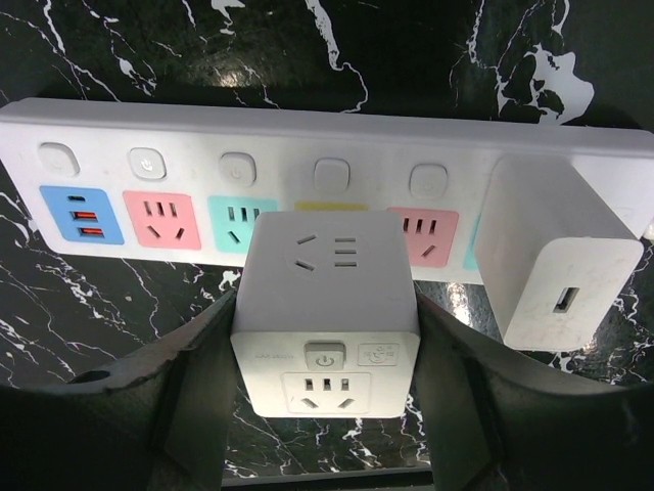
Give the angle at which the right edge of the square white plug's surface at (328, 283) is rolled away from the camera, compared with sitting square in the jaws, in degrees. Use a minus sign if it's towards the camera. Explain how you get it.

Normal (right, down, forward): [-0.05, -0.71, -0.70]
Line between the fingertips: [1.00, -0.01, -0.01]
Result: -2

